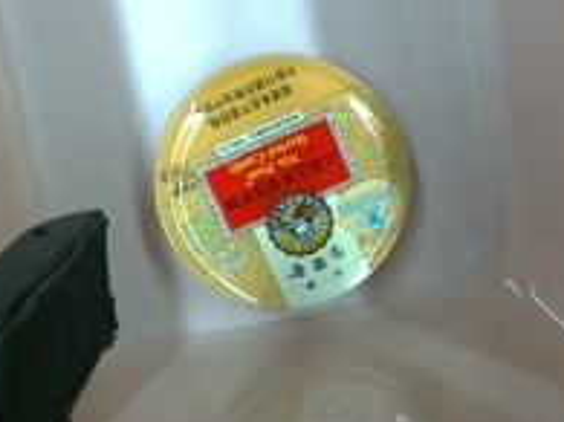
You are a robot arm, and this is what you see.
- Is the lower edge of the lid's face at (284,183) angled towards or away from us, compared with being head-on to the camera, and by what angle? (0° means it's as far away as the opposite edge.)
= 4° away from us
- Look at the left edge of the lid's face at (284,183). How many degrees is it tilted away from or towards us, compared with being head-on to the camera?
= 3° towards us
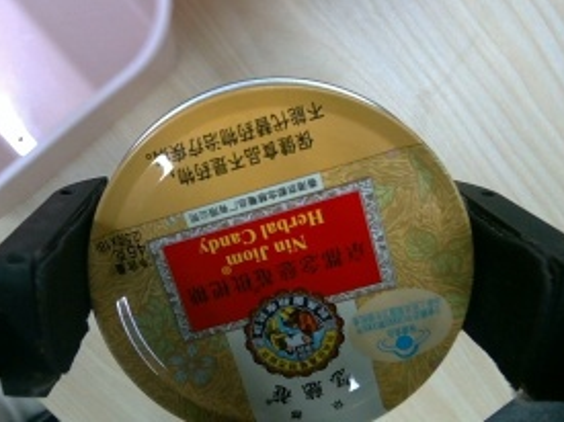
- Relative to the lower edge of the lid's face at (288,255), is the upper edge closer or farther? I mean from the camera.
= closer
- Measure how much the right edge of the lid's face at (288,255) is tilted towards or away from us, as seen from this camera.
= 7° away from us
